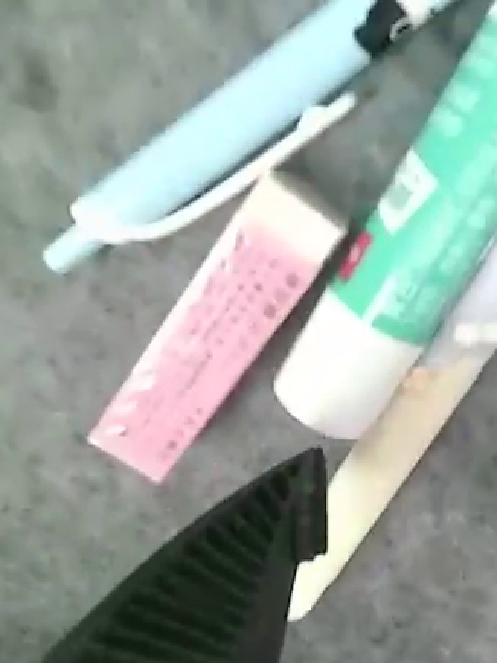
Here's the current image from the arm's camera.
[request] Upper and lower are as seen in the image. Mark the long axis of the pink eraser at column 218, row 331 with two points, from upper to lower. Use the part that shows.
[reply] column 304, row 200 and column 128, row 467
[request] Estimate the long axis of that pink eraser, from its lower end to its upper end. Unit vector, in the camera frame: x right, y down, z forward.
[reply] (0.52, -0.78, -0.34)
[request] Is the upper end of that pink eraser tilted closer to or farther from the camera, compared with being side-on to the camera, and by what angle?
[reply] 22 deg closer.
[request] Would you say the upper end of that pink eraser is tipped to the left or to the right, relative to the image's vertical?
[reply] Right.
